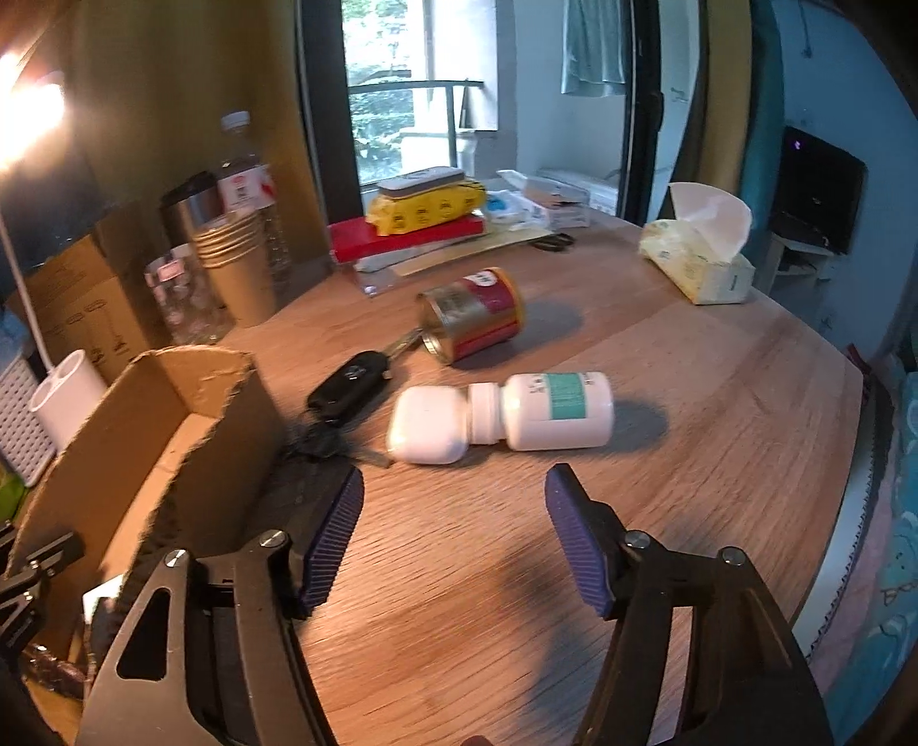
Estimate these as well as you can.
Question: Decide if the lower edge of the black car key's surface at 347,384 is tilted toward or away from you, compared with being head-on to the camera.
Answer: Toward me

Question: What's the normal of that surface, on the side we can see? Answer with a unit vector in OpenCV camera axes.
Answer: x=-0.06, y=-0.74, z=-0.67

